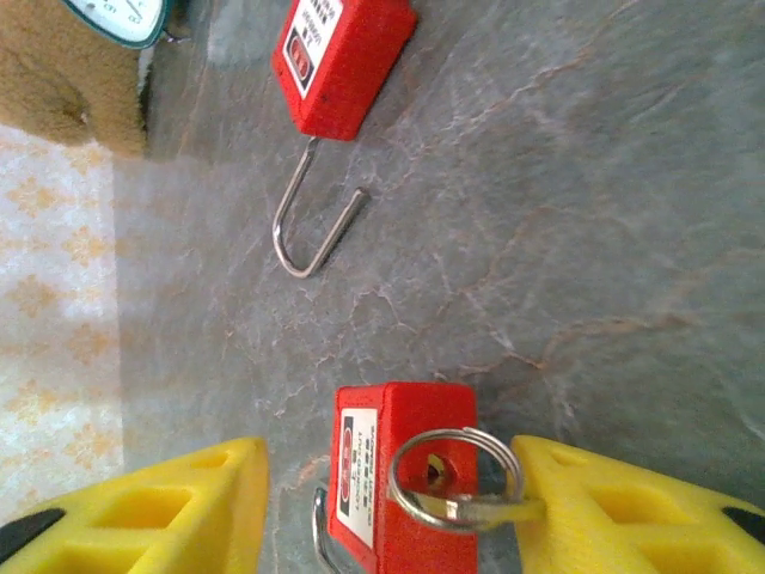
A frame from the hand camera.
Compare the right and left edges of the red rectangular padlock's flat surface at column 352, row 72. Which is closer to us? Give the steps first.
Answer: Normal (right, down, forward): [0.33, 0.82, -0.46]
Result: left
